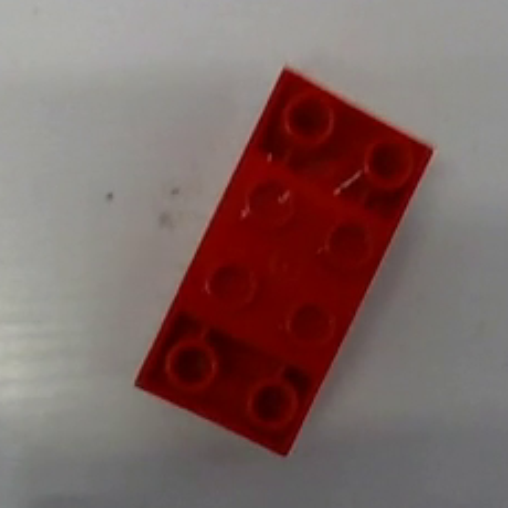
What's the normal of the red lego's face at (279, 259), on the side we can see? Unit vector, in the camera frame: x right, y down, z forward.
(0.11, -0.13, -0.99)
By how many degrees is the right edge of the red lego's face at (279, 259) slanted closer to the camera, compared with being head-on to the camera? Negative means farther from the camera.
-8
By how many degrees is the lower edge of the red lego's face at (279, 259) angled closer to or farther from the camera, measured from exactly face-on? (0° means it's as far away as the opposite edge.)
closer to the camera by 7 degrees
